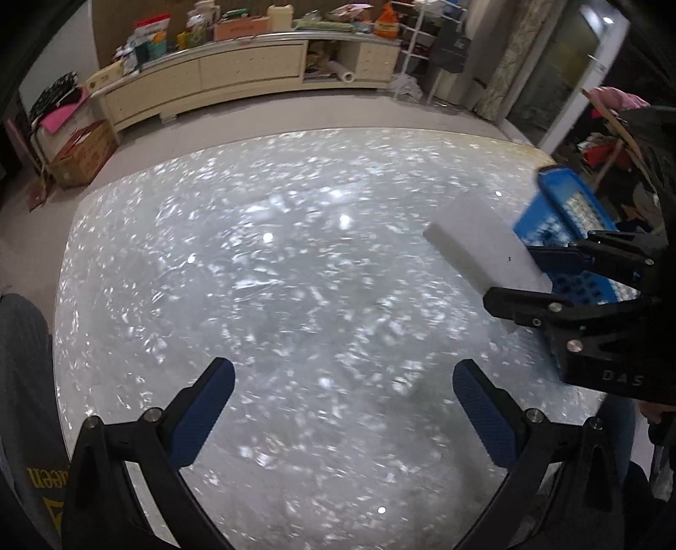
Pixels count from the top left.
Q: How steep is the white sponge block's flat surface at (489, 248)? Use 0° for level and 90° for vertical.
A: 5°
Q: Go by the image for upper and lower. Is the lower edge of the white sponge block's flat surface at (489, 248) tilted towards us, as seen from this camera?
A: Yep
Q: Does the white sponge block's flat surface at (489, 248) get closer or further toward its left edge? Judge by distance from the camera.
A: Closer
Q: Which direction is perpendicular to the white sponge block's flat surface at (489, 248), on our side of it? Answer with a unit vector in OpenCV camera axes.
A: [0.14, -0.38, -0.91]
